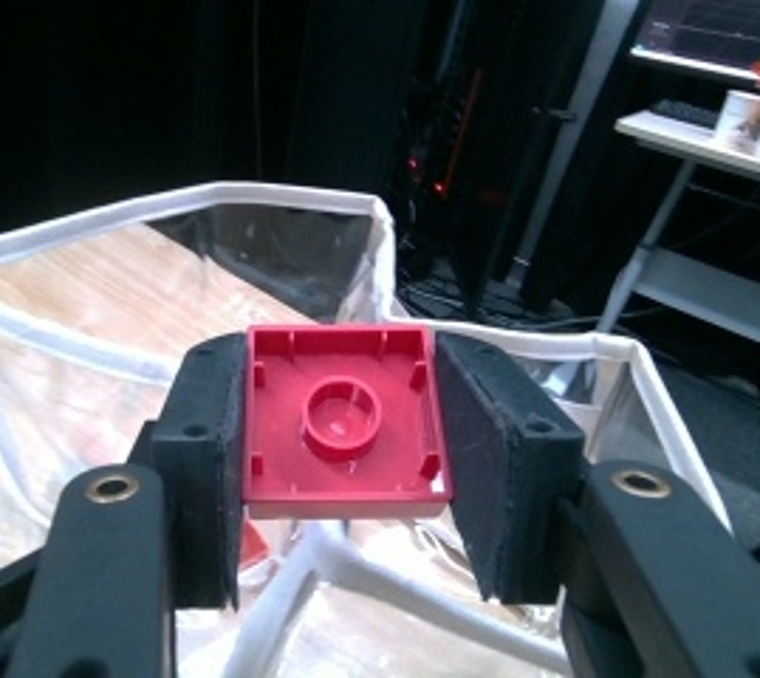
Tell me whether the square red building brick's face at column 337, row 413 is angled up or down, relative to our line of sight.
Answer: up
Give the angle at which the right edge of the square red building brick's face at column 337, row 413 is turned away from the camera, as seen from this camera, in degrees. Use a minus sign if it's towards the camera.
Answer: 6
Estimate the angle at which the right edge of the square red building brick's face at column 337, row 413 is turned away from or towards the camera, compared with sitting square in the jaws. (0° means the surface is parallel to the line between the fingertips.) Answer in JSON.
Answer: {"direction": "away", "degrees": 1}
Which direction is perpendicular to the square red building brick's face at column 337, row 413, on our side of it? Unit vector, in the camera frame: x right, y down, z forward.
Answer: x=0.14, y=-0.52, z=-0.84
